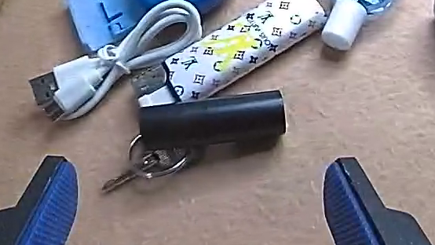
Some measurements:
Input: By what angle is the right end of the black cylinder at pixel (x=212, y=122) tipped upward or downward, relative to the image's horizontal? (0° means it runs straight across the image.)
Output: Upward by 7°
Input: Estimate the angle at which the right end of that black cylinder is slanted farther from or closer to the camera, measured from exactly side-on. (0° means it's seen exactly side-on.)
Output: Closer to the camera by 2°
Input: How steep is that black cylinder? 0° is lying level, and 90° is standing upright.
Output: 7°
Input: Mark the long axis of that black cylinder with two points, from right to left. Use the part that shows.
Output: (x=284, y=112) and (x=139, y=131)
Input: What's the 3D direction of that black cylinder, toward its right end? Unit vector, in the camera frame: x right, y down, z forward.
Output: x=0.99, y=-0.13, z=-0.03
